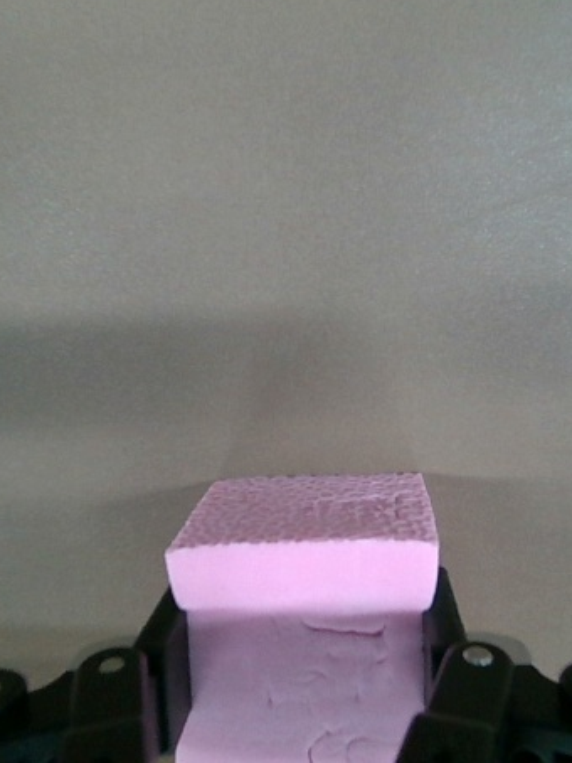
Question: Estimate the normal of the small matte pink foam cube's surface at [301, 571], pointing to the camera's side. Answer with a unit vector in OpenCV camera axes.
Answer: (-0.12, 0.02, -0.99)

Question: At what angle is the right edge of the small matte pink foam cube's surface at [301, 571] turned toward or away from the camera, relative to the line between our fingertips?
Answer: 1 degree toward.

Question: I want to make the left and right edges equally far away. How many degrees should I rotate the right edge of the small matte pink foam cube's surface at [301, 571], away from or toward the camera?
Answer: Turn it 5 degrees away from the camera.

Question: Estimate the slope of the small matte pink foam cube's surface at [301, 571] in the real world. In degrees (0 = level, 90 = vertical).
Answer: 8 degrees.

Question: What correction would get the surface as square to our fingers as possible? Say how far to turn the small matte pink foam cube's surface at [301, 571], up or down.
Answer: Turn it 7 degrees down.

